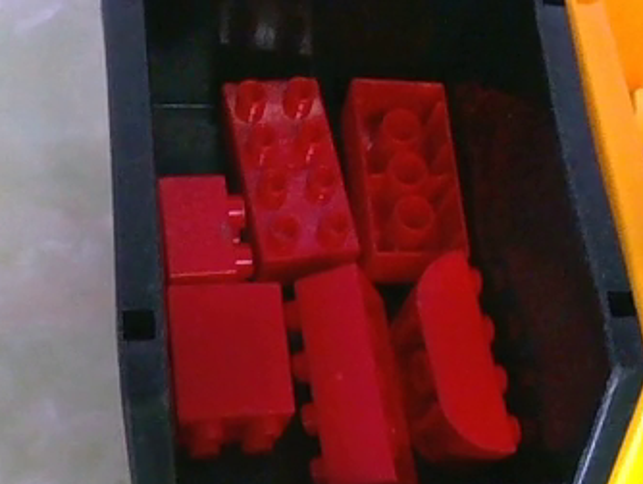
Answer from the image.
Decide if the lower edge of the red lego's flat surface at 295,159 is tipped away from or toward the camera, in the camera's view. toward
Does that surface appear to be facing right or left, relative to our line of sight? right
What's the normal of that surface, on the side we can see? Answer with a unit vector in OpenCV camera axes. (0.16, -0.51, -0.84)
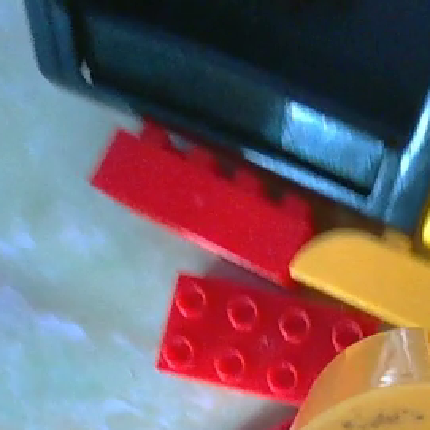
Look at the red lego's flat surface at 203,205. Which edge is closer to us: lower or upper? lower
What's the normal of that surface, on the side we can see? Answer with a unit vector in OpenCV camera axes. (-0.29, -0.22, -0.93)
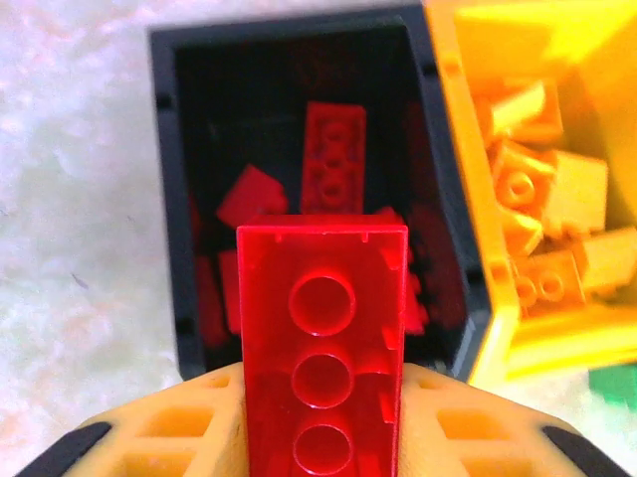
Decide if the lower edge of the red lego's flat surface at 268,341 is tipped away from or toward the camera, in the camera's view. away
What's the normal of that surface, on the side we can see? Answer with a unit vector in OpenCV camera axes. (0.01, 0.12, -0.99)
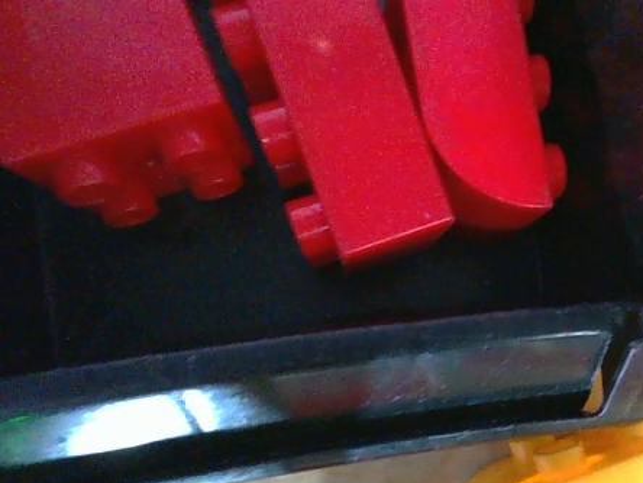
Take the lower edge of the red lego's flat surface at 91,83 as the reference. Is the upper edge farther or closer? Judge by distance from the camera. farther
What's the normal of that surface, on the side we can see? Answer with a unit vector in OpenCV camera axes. (-0.06, -0.18, -0.98)
